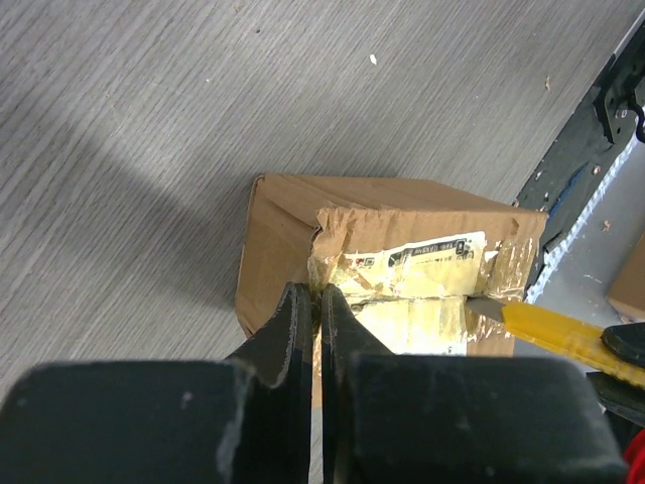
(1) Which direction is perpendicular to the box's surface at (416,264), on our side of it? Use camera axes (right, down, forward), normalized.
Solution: (0.43, 0.29, -0.86)
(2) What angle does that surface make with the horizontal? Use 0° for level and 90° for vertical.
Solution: 7 degrees
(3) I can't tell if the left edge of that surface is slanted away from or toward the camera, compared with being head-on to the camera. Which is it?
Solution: toward
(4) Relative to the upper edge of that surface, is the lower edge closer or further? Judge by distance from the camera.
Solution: further
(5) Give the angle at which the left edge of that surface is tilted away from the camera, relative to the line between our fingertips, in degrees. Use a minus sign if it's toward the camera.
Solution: -25
